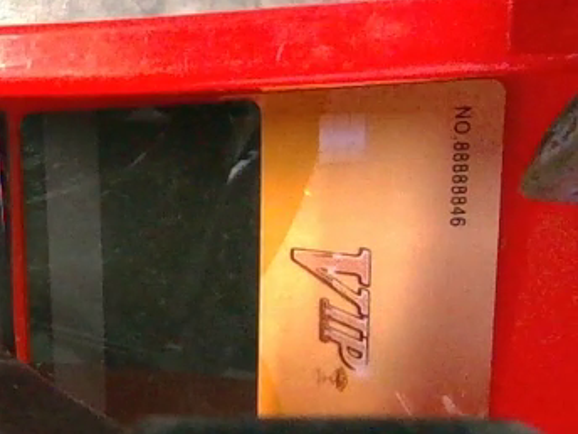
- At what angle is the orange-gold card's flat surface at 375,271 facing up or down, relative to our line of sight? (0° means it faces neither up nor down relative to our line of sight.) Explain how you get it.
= Normal (right, down, forward): (0.10, 0.19, -0.98)
Result: 15 degrees down
